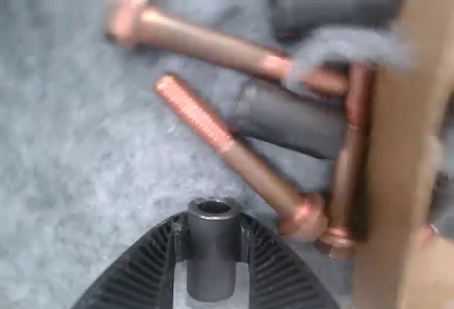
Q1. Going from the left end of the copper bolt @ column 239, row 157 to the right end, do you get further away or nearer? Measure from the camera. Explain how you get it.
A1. Ends: right column 319, row 235; left column 159, row 78
Axis, left to right (right, down, forward): x=0.71, y=0.69, z=0.16
Result: Further away.

